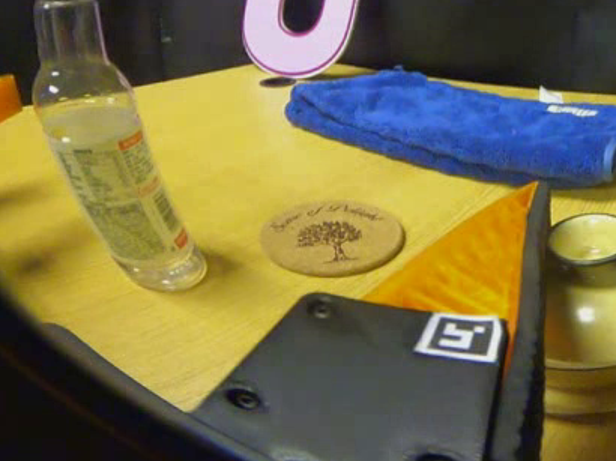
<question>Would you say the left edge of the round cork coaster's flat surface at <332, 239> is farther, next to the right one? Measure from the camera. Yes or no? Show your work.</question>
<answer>Normal (right, down, forward): (-0.22, -0.79, -0.57)
Result: Yes</answer>
